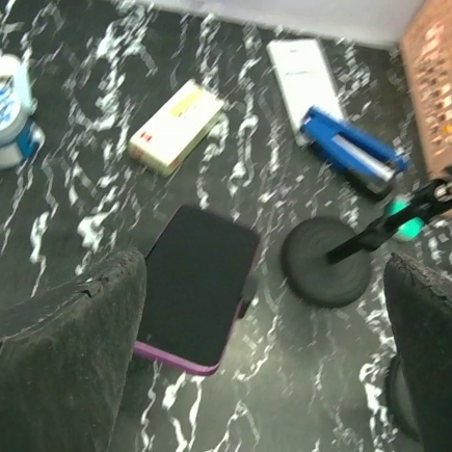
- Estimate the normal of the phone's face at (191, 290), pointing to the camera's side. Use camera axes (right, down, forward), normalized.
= x=0.26, y=-0.77, z=-0.58
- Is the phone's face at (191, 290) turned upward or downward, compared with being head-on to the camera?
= upward
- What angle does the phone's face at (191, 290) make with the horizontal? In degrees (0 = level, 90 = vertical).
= 32 degrees
